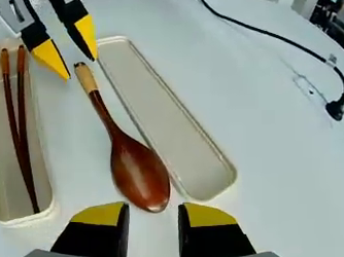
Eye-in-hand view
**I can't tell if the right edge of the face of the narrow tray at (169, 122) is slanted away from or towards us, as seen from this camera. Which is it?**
Away

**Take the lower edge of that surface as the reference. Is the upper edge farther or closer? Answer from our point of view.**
Farther

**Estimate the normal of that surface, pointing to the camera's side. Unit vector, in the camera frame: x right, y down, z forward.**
[0.21, -0.61, -0.76]

